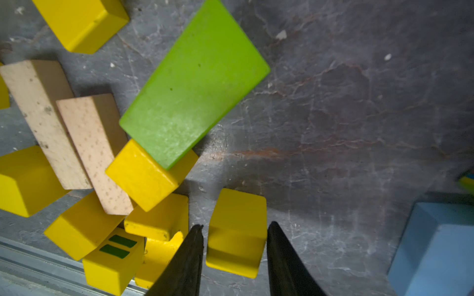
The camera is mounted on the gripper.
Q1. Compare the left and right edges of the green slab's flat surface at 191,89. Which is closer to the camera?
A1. the right edge

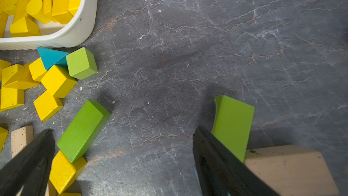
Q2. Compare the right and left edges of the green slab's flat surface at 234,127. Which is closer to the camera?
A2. the left edge

